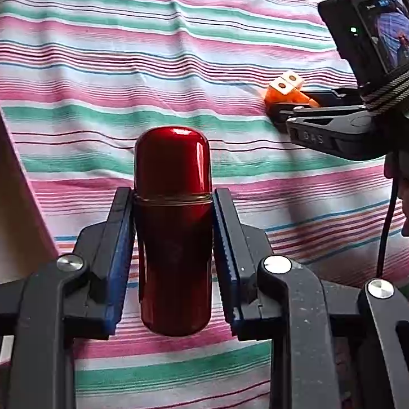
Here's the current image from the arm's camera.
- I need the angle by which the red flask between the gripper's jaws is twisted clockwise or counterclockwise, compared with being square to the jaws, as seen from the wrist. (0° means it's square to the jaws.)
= 1 deg CCW.
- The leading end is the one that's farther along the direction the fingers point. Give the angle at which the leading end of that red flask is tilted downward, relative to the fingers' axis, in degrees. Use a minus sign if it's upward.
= -61
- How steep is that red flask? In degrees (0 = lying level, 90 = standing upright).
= 31 deg.
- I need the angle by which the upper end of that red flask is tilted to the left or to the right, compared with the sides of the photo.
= 1 deg left.
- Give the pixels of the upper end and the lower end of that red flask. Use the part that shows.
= 174,126 and 177,337
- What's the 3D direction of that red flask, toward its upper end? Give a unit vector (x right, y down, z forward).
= [-0.02, -1.00, -0.05]
